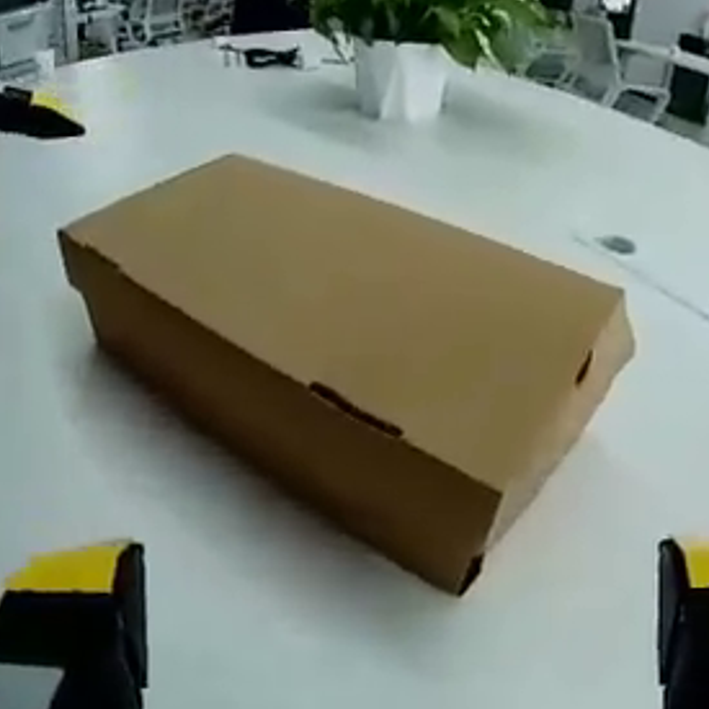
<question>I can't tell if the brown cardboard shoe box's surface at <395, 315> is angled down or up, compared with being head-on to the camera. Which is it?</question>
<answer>Up.</answer>
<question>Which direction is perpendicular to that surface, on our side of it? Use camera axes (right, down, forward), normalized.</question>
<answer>[-0.01, -0.75, -0.66]</answer>
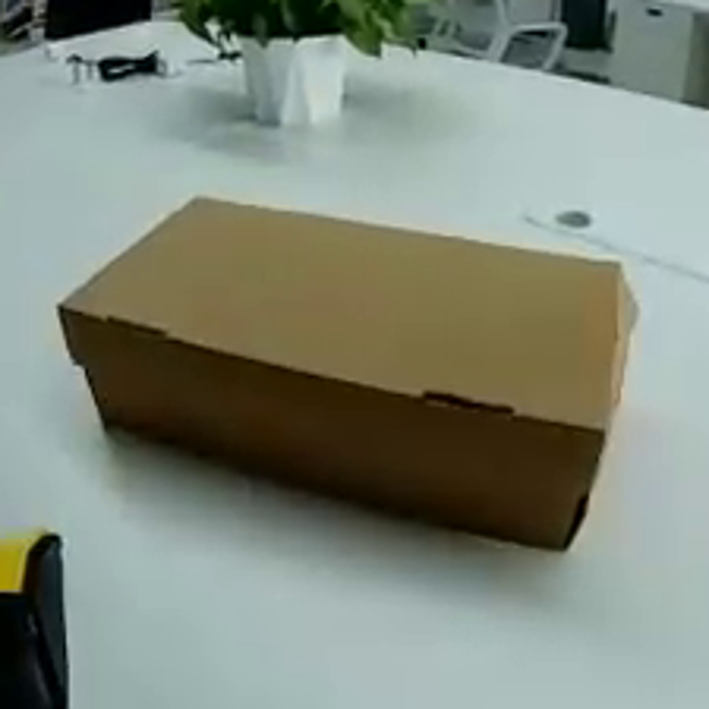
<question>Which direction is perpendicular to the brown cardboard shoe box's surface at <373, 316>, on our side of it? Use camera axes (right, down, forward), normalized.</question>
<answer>[-0.05, -0.78, -0.62]</answer>
